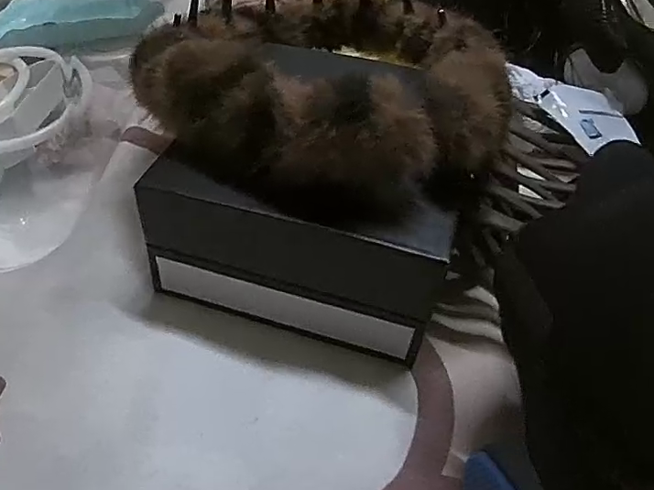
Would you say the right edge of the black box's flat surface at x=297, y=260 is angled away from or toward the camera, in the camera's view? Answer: toward
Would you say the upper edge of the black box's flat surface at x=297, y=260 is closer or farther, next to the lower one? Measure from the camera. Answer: closer
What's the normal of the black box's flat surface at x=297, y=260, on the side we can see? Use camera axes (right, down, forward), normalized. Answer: [-0.27, 0.61, -0.74]
